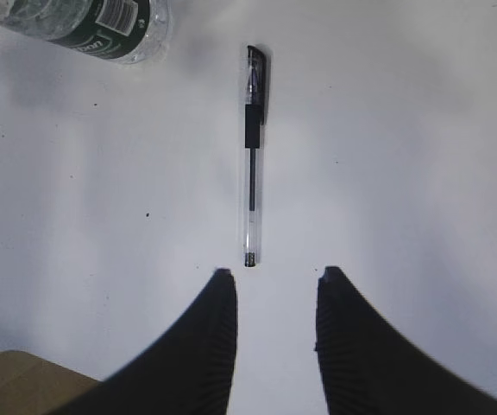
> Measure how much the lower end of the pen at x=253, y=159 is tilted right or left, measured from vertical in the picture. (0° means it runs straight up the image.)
Left by 1°.
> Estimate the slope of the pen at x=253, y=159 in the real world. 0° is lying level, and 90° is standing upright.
3°.
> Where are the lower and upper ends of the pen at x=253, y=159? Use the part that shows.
x=250, y=266 and x=255, y=46
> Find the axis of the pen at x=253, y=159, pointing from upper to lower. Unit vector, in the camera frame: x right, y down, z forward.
[-0.02, 0.98, 0.20]
